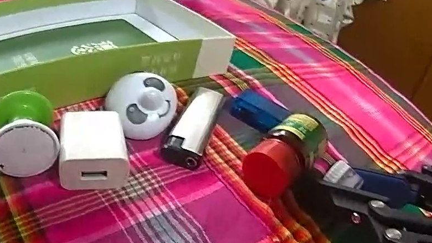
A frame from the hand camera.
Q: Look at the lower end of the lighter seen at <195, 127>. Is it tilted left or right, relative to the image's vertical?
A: Left
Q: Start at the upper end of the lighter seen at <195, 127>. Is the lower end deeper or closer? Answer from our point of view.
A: Closer
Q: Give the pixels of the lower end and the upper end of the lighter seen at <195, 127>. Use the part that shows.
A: <175, 166> and <214, 89>
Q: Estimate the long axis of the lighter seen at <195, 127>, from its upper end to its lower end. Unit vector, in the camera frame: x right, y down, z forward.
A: [-0.23, 0.52, -0.82]
